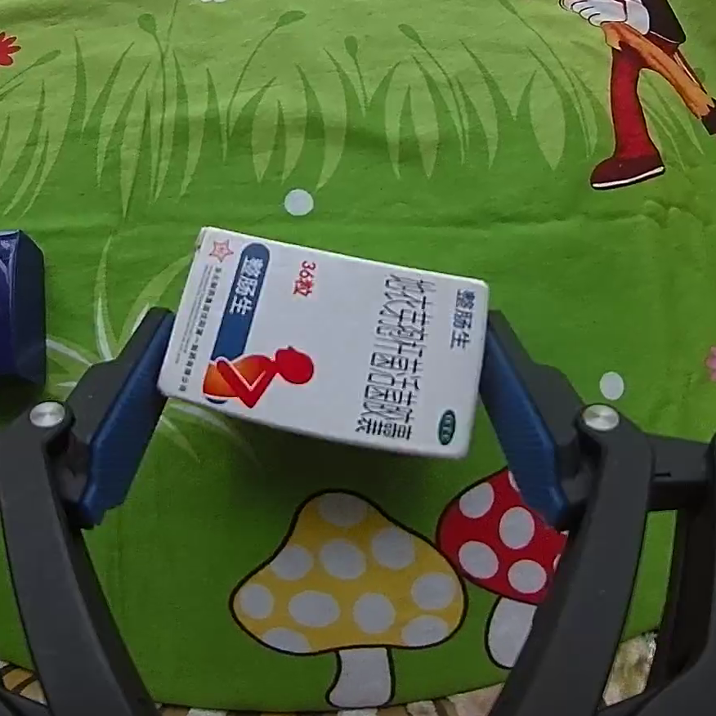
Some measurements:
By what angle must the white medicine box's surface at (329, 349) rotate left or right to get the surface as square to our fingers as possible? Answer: turn it 2 degrees left
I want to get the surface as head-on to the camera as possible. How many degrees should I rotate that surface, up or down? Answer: turn it 11 degrees down
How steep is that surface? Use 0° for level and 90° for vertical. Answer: 2 degrees
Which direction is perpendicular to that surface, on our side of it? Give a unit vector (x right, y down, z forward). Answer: x=0.08, y=-0.18, z=-0.98
